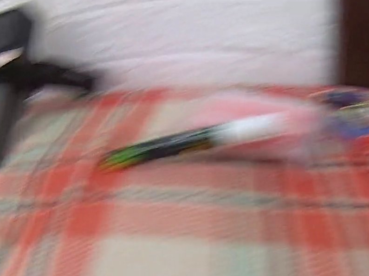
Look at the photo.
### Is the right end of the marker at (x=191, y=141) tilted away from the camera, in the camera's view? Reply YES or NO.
NO

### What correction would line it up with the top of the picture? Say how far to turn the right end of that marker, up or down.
Turn it 13 degrees down

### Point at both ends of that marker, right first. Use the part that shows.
(x=283, y=123) and (x=99, y=164)

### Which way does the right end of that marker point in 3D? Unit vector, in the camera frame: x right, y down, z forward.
x=0.91, y=-0.21, z=-0.36

